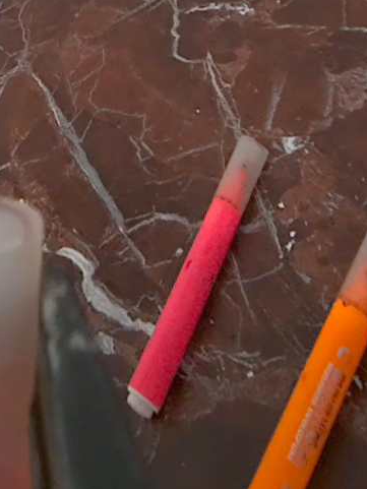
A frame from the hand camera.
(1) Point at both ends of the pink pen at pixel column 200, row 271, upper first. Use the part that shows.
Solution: column 256, row 141 and column 137, row 413
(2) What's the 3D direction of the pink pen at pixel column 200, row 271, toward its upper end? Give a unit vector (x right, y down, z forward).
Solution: [0.47, -0.85, 0.25]
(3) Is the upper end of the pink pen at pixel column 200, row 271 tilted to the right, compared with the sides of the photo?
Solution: Yes.
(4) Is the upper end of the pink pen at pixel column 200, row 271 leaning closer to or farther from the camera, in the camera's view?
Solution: Farther from the camera.
